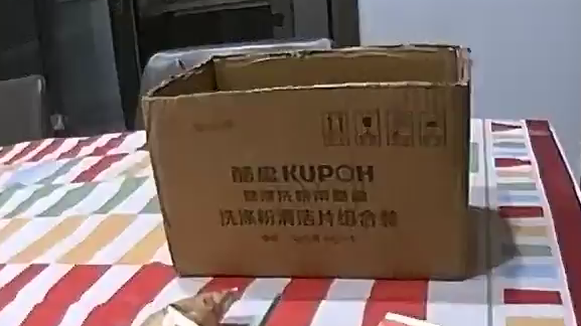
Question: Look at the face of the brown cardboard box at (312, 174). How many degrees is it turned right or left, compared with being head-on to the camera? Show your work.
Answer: Normal (right, down, forward): [-0.26, 0.38, -0.89]
Result: 15° left

